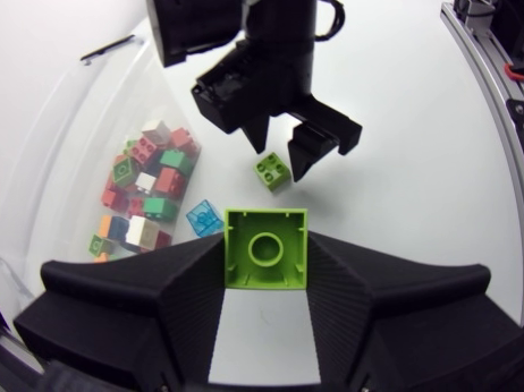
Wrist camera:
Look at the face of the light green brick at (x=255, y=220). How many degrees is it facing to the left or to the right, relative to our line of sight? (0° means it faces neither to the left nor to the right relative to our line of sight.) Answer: left by 1 degree
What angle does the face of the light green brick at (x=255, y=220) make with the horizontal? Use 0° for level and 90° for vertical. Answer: 21 degrees
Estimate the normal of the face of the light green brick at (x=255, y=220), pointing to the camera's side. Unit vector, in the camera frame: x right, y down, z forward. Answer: x=0.00, y=-0.11, z=-0.99
